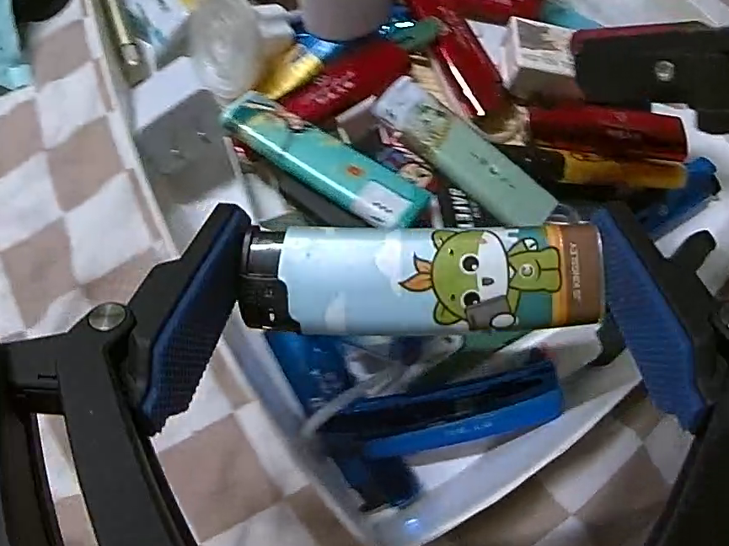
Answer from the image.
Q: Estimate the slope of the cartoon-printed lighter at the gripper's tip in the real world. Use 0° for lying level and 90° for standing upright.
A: 6 degrees
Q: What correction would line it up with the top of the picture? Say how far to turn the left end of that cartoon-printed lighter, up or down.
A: turn it up by 1 degree
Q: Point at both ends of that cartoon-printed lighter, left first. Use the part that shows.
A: (239, 278) and (603, 271)
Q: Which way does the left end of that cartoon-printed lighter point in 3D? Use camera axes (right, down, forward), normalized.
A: [-1.00, 0.00, 0.09]
